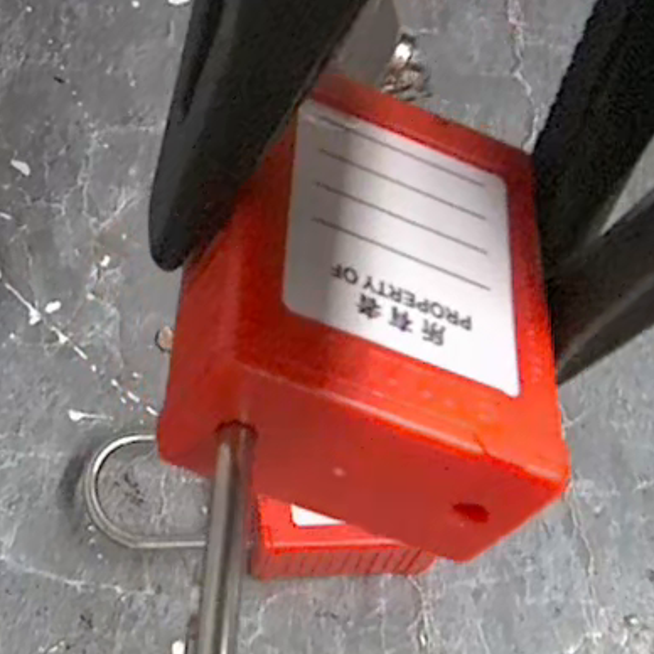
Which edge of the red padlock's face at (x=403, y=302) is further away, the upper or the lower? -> Upper
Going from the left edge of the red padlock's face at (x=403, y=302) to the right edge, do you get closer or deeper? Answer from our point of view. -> Deeper
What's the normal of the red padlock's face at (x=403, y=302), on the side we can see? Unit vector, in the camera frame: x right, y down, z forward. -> (0.45, -0.51, -0.73)
